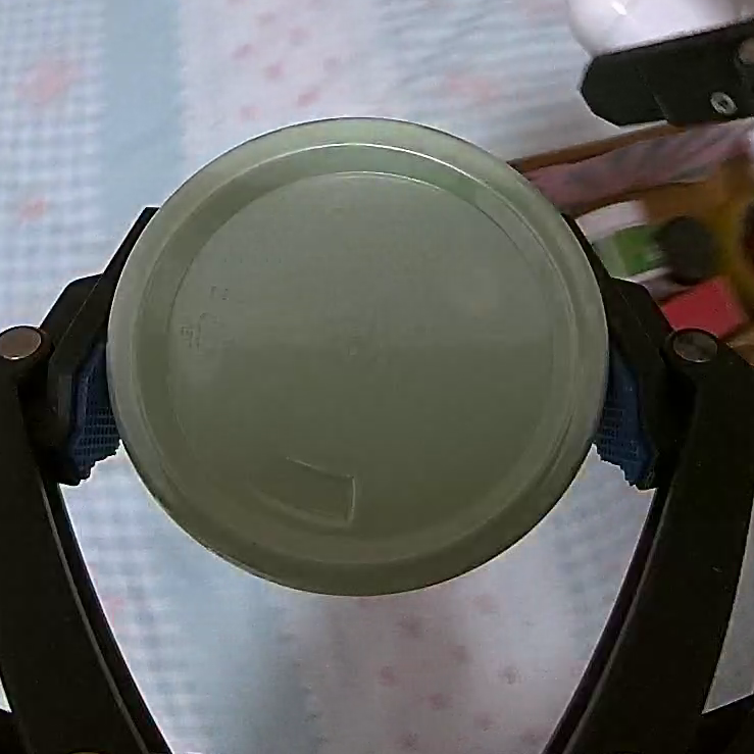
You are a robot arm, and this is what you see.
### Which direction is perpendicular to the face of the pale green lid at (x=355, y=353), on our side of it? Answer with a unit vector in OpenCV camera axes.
x=0.05, y=0.06, z=-1.00

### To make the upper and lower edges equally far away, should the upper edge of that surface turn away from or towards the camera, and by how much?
turn it 1 degree away from the camera

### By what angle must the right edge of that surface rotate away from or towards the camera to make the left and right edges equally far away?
turn it 1 degree towards the camera

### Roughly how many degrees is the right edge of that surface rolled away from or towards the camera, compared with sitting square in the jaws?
0 degrees

